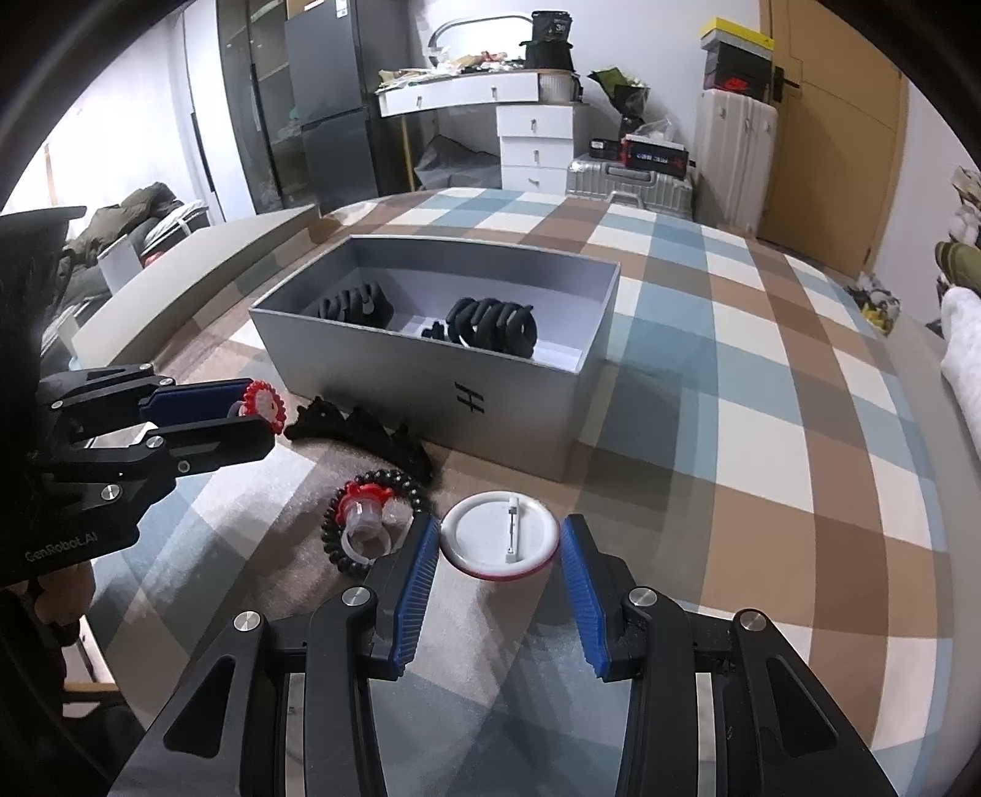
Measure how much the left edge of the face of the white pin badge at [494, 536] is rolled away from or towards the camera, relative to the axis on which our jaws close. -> Towards by 1 degree
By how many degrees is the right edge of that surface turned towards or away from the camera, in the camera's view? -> 0 degrees
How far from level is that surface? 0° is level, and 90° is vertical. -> 5 degrees
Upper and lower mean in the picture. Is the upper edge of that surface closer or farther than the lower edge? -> Farther
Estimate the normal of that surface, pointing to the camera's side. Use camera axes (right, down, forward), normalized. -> (0.00, -0.75, -0.66)
